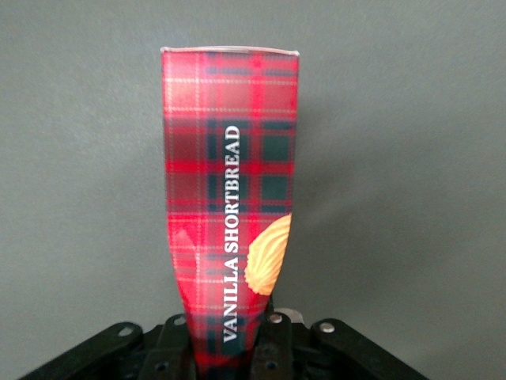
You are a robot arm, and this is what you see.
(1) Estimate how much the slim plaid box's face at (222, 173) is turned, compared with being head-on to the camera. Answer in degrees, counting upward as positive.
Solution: -6
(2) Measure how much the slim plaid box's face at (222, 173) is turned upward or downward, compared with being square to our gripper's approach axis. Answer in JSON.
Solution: {"direction": "none", "degrees": 0}
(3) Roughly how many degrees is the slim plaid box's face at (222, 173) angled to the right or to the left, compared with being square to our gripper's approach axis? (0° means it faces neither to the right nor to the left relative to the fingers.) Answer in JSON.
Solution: {"direction": "right", "degrees": 2}
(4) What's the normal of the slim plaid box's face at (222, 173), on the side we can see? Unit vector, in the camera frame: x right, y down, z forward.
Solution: (0.04, 0.16, -0.99)
